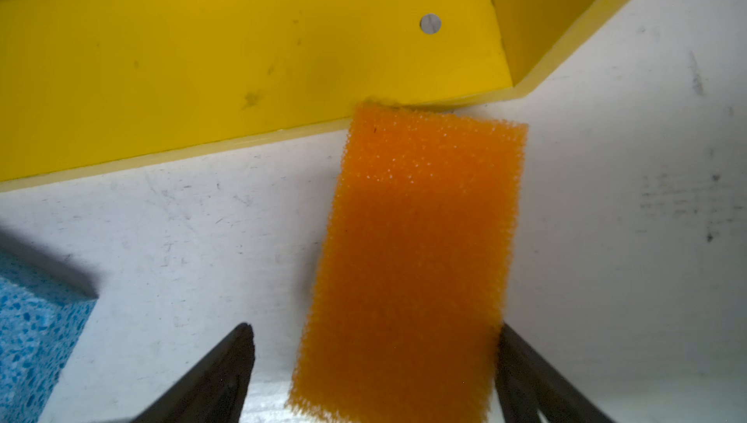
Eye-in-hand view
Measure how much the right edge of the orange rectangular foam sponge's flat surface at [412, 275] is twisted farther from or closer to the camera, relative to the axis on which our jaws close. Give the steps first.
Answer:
Normal (right, down, forward): x=-0.03, y=-0.07, z=-1.00
Line between the fingertips: x=1.00, y=0.00, z=0.01
Result: 2 degrees closer
